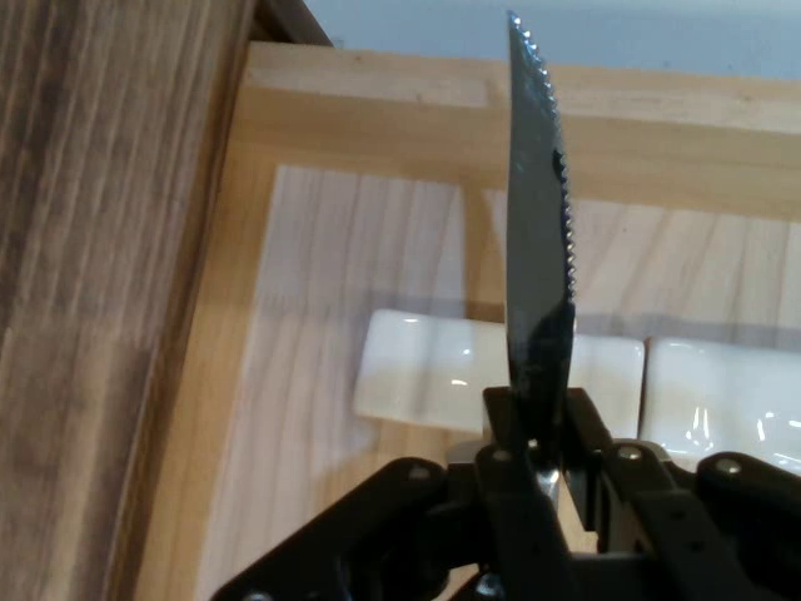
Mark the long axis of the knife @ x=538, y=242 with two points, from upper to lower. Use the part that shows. x=531, y=10 and x=546, y=463
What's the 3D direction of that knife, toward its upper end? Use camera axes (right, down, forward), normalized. (-0.07, -0.97, -0.22)
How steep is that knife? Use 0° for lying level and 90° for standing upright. 23 degrees
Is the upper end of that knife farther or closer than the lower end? closer
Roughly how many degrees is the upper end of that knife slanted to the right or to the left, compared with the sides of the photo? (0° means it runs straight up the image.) to the left by 2 degrees
